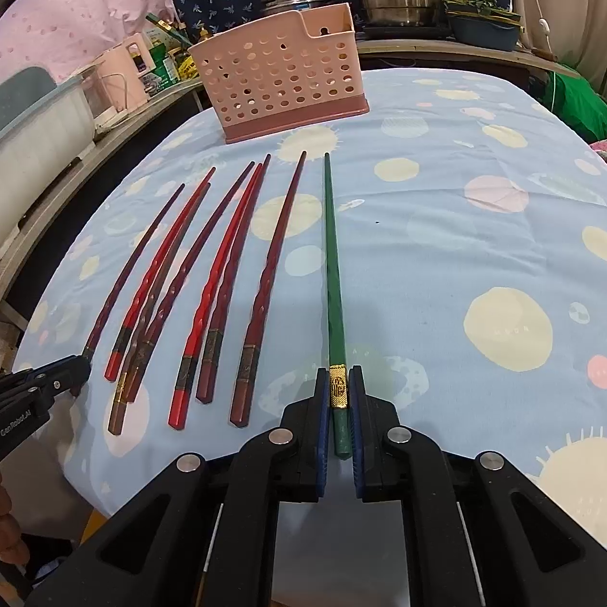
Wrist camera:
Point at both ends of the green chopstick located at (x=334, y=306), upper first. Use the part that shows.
(x=327, y=153) and (x=342, y=459)
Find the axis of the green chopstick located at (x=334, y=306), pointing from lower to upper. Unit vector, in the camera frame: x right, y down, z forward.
(0.02, -0.80, 0.59)
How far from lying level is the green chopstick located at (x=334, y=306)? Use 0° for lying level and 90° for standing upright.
2°
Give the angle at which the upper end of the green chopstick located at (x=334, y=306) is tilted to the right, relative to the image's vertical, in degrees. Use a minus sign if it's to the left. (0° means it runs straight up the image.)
-3
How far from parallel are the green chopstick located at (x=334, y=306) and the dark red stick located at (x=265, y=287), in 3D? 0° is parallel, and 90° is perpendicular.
6°
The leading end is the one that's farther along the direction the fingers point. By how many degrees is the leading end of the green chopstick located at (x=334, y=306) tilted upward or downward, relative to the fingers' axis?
up by 39°
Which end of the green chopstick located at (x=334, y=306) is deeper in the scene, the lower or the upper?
upper
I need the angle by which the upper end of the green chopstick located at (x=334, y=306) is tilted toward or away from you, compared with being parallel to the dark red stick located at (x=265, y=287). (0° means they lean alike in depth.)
away by 2°
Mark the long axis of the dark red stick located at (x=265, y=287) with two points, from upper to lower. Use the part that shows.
(x=304, y=151) and (x=238, y=426)
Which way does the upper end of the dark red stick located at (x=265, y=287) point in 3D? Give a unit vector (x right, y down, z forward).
(0.12, -0.82, 0.56)
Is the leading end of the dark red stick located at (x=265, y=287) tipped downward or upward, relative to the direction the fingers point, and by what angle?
up by 41°
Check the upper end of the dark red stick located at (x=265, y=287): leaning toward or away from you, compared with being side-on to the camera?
away
